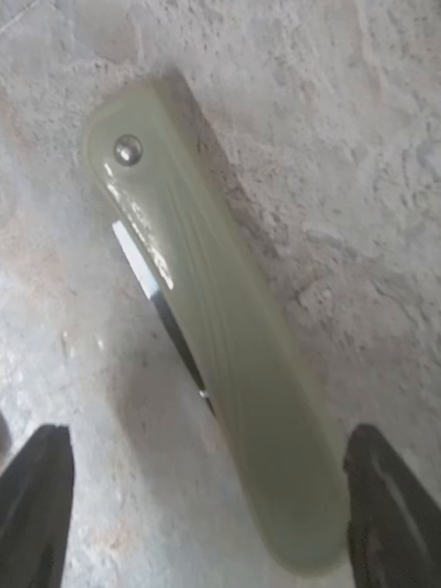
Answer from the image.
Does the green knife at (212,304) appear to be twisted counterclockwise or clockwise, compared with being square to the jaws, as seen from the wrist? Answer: counterclockwise
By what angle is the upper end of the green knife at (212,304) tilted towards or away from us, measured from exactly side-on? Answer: towards us by 13 degrees
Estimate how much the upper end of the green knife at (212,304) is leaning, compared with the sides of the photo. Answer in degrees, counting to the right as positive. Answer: -26
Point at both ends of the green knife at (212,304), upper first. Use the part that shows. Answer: (109,98) and (340,561)
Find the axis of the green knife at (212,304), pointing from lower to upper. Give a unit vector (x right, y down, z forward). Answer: (-0.48, -0.86, -0.18)
